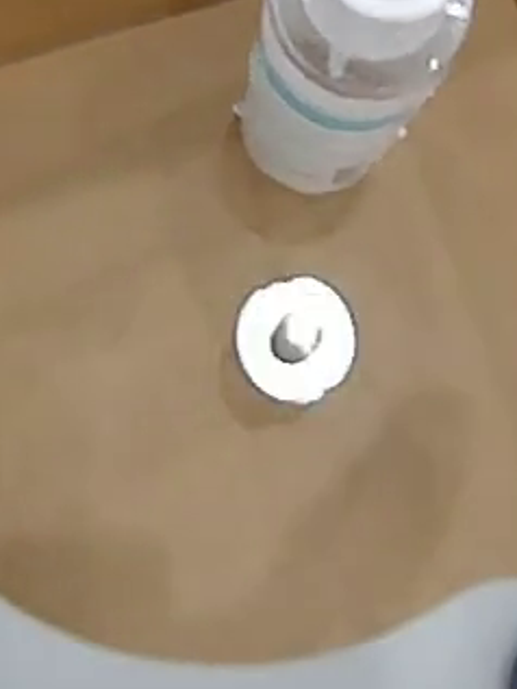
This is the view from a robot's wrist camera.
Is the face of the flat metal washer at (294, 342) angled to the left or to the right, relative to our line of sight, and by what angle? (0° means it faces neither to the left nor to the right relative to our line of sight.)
right by 6°
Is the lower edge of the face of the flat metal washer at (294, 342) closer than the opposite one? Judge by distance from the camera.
yes
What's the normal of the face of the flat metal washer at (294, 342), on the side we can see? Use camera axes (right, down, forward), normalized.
x=0.06, y=-0.14, z=-0.99
